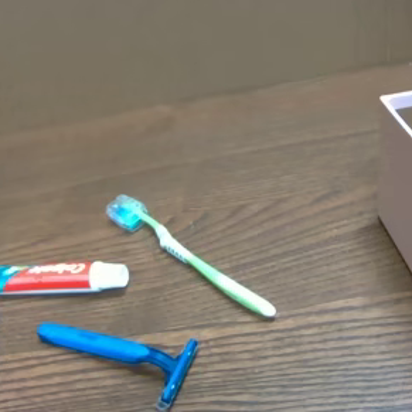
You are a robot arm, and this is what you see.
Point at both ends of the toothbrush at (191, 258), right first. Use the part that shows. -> (272, 320) and (113, 198)
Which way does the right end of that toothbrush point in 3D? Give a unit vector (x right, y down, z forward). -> [0.62, 0.37, -0.69]
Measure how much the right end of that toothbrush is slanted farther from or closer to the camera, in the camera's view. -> 44 degrees closer to the camera.
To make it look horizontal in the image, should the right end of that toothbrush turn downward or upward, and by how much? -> Turn it 38 degrees upward.
